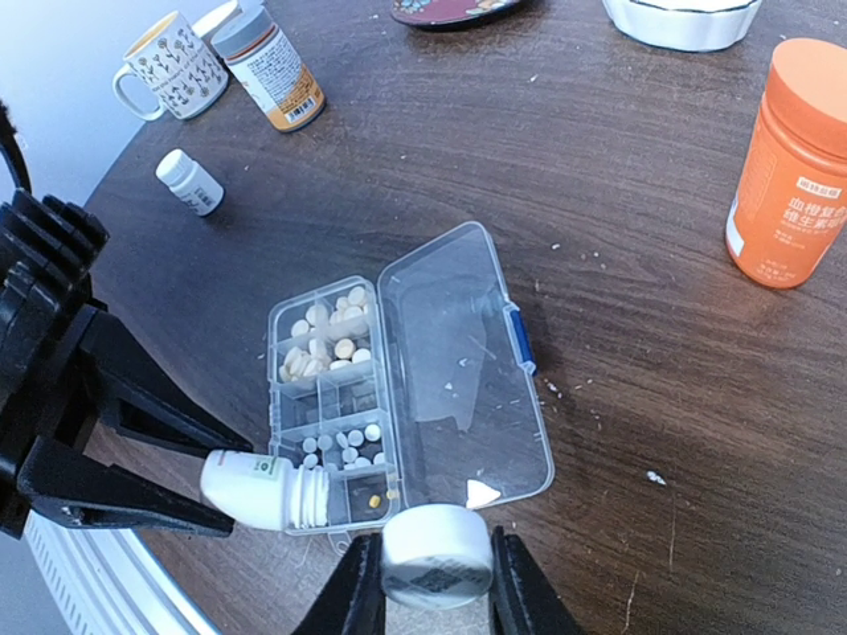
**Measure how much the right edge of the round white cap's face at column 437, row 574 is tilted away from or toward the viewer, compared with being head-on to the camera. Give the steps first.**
Normal (right, down, forward): [0.03, 0.37, -0.93]
Result: 5 degrees away from the viewer.

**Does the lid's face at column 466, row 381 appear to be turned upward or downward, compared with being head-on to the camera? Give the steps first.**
Normal (right, down, forward): [-0.34, -0.42, -0.84]
Result: Upward.

